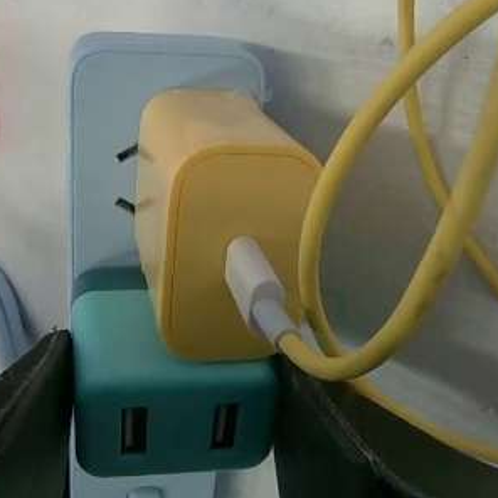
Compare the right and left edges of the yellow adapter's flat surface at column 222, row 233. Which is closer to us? The left edge.
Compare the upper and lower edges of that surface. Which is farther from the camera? The lower edge.
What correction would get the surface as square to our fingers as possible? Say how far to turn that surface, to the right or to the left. Turn it 12° to the left.
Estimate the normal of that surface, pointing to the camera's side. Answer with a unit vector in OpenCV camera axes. (0.28, 0.33, -0.90)
